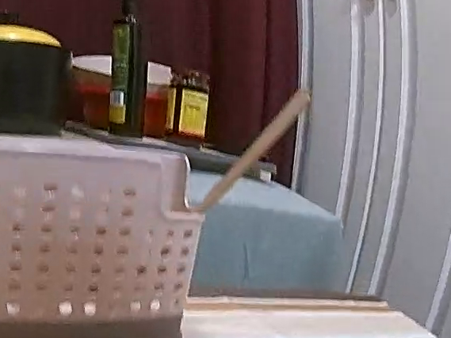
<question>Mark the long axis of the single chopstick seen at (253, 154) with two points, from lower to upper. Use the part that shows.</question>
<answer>(194, 216) and (310, 92)</answer>
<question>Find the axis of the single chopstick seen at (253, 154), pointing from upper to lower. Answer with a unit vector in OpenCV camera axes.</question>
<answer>[-0.69, 0.71, 0.16]</answer>
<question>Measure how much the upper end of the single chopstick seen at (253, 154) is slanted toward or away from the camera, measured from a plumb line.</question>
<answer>Toward by 5 degrees.</answer>
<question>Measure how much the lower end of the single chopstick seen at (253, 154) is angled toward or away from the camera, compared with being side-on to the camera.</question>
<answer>Away by 6 degrees.</answer>
